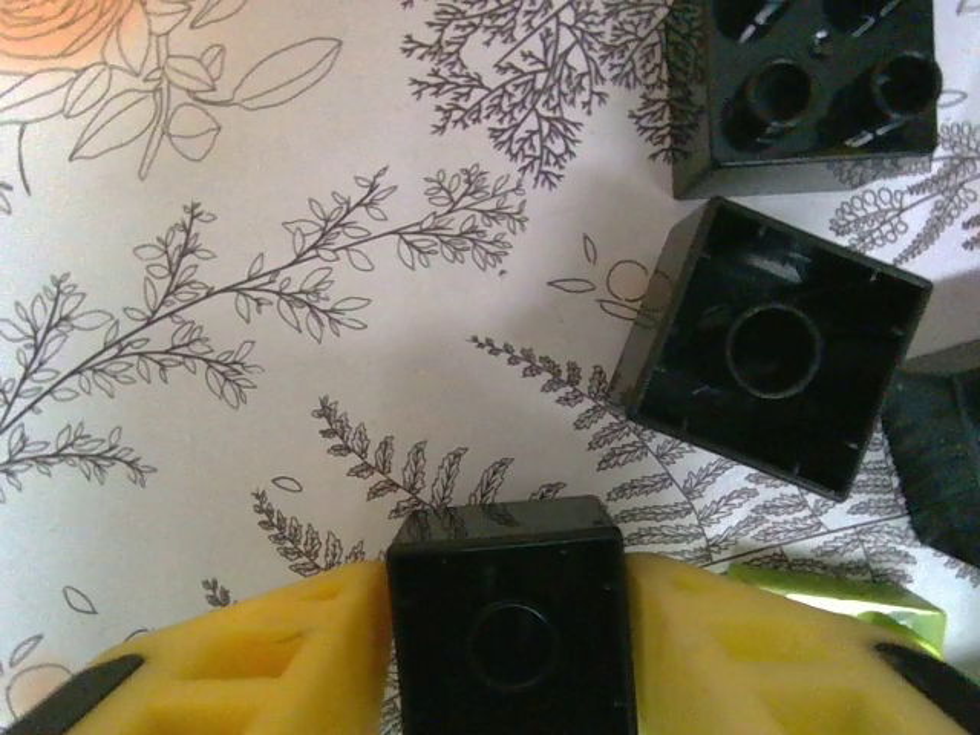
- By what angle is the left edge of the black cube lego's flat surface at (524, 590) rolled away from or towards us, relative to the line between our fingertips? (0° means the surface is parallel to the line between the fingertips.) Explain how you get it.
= Normal (right, down, forward): [-0.03, 0.00, -1.00]
Line between the fingertips: [1.00, -0.02, -0.02]
Result: 0 deg
